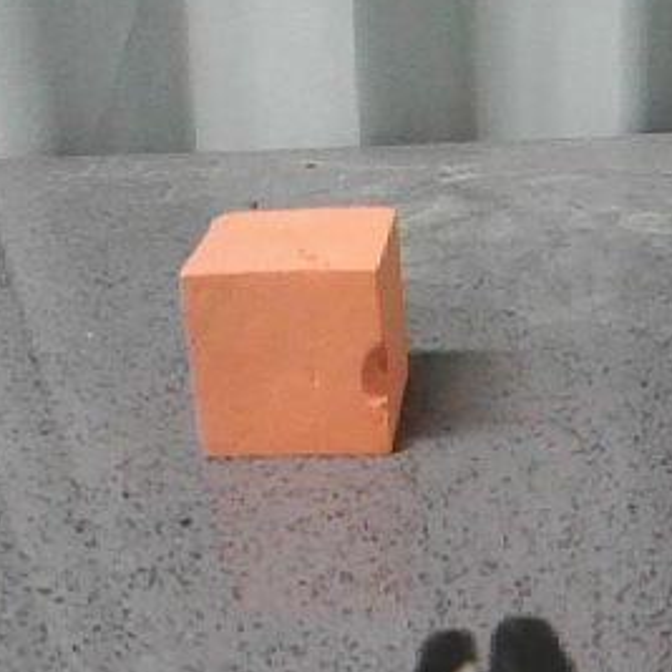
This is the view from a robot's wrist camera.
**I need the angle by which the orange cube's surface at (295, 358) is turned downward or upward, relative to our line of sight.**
Down by 24°

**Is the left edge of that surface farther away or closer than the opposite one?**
Farther away

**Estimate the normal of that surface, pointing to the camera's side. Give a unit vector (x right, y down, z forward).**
[-0.15, 0.39, -0.91]

